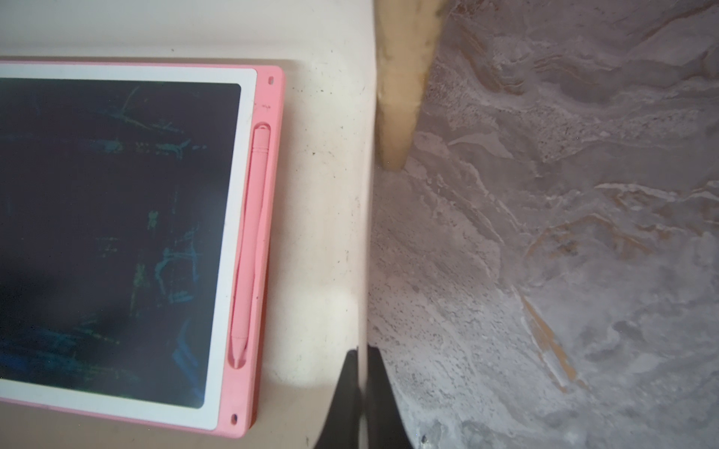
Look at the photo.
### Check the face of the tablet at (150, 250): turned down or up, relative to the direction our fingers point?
up

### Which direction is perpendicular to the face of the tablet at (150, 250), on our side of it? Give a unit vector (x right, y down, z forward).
[-0.07, -0.08, -0.99]

